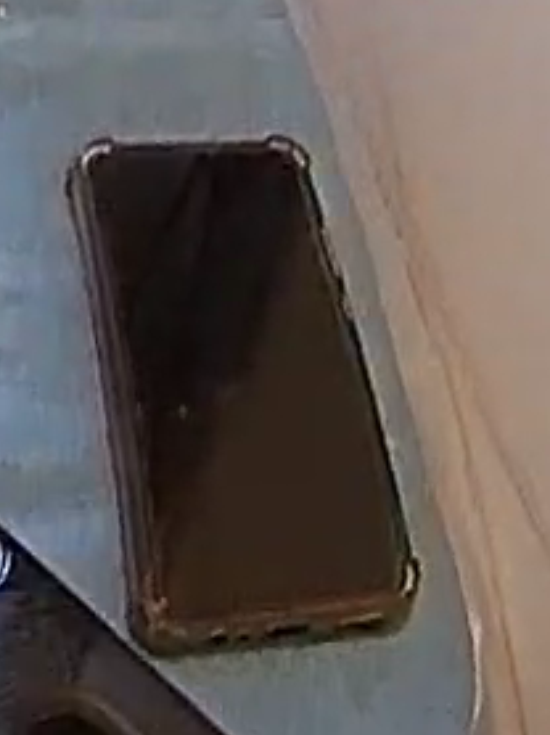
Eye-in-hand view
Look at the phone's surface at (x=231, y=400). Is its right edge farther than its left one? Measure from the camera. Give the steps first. Normal (right, down, forward): (0.33, -0.59, -0.74)
Result: yes
